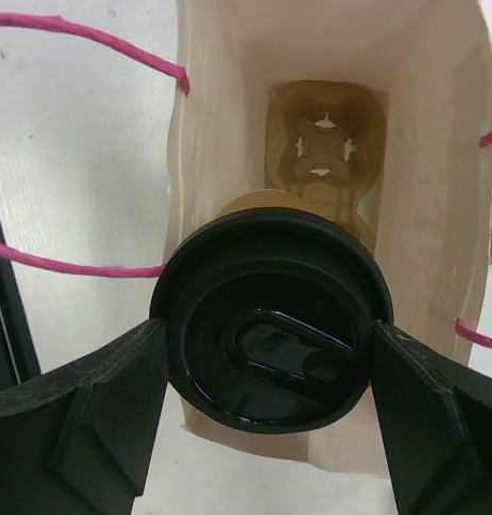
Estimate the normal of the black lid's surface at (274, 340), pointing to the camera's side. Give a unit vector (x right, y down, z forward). [-0.11, 0.29, -0.95]
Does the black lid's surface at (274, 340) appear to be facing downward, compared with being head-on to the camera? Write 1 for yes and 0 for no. 1
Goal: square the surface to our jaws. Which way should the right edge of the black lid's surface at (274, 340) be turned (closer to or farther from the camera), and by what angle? Turn it farther from the camera by 3 degrees.
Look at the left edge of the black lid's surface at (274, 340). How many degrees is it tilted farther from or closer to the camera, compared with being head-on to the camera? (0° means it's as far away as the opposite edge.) Farther by 3 degrees.
